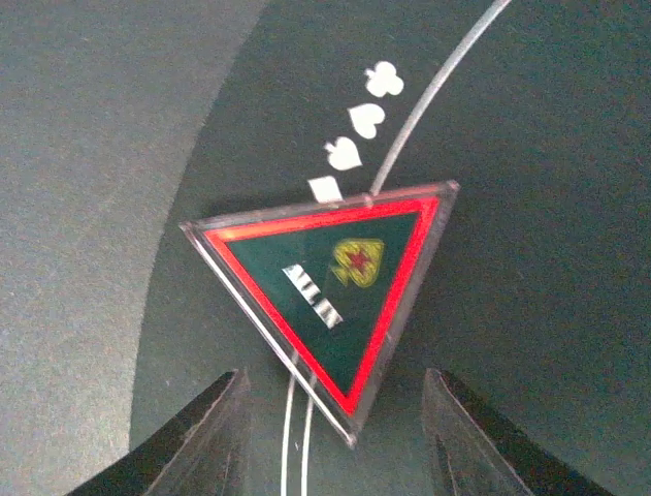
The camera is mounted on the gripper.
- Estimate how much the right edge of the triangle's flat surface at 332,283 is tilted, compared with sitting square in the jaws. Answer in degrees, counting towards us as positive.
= 3
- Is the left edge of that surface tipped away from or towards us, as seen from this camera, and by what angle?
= away from us by 4°
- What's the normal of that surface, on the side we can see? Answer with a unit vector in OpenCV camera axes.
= x=-0.08, y=0.03, z=-1.00
